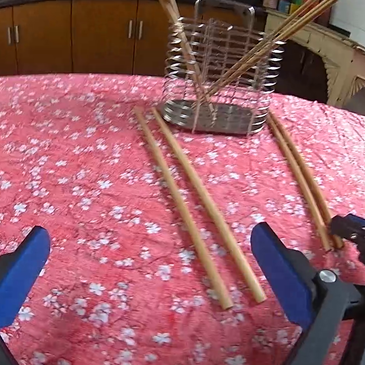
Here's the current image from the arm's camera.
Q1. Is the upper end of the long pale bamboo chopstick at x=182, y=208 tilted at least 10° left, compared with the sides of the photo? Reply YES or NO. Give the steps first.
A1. Ends: upper x=135, y=107; lower x=228, y=308
Result: YES

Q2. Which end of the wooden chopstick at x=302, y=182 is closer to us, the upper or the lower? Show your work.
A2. Ends: upper x=267, y=116; lower x=329, y=250
Axis, lower to upper (right, down, forward): (-0.02, -0.71, 0.70)
Result: the lower end

